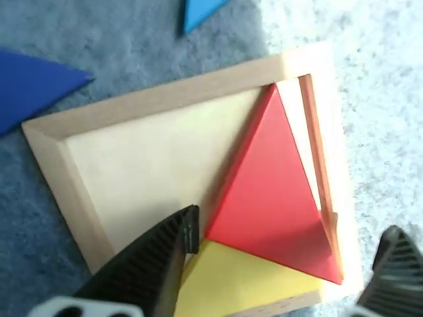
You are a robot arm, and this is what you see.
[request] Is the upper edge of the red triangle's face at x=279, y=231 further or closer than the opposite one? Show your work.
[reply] Normal (right, down, forward): [0.09, 0.20, -0.97]
Result: closer
